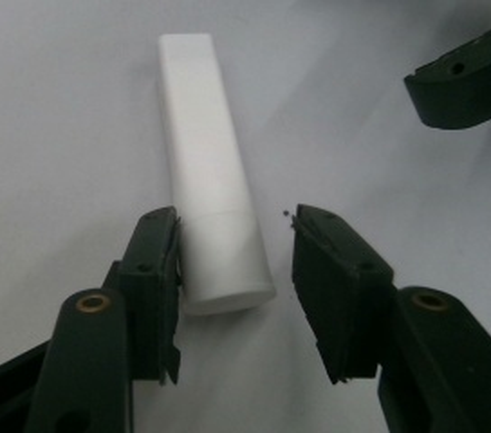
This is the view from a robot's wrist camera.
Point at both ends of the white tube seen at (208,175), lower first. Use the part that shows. (231,310) and (183,31)
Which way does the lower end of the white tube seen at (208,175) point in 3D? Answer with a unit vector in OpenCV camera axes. (0.18, 0.90, -0.39)
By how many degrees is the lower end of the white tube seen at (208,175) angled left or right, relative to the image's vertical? right by 10 degrees
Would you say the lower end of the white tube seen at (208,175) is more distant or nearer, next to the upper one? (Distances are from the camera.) nearer
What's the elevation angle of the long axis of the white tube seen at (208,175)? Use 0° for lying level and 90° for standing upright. 2 degrees
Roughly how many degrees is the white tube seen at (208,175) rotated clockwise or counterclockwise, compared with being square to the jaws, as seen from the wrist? counterclockwise by 10 degrees
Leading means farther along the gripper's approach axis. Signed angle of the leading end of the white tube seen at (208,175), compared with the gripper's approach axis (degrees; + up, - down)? 48
